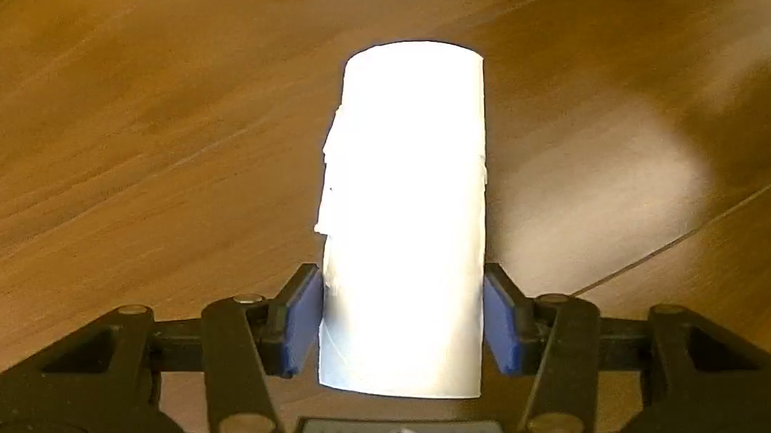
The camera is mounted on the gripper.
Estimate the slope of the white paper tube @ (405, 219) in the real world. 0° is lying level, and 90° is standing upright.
3°
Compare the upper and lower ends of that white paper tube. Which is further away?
upper
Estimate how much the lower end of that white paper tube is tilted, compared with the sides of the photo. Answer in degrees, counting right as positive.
-1
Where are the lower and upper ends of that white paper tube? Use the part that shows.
(402, 396) and (409, 41)
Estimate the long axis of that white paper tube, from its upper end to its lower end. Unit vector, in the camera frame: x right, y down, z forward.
[-0.03, 0.98, -0.20]
